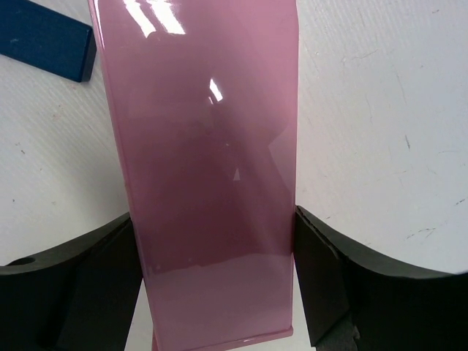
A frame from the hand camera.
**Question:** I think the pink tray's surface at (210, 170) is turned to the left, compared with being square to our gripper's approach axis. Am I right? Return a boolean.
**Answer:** false

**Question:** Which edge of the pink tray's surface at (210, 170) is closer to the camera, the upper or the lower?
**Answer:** the upper edge

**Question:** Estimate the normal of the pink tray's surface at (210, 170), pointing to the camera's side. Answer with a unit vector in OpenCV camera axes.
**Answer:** x=0.20, y=0.30, z=-0.93

